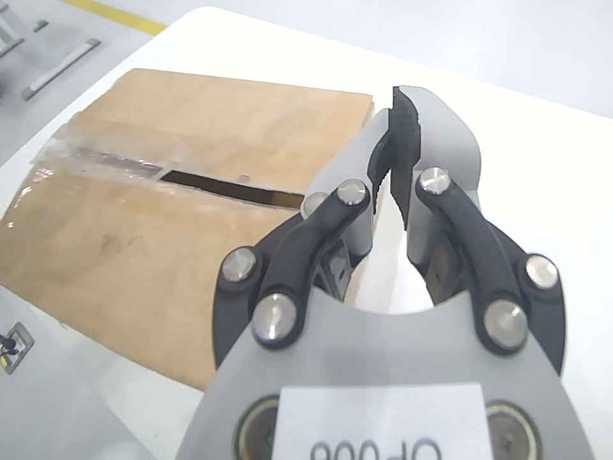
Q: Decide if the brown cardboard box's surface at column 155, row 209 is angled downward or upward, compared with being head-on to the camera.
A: up
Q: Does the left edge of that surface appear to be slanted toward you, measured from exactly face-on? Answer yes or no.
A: no
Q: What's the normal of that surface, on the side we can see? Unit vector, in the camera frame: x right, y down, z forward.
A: [-0.32, -0.29, -0.90]
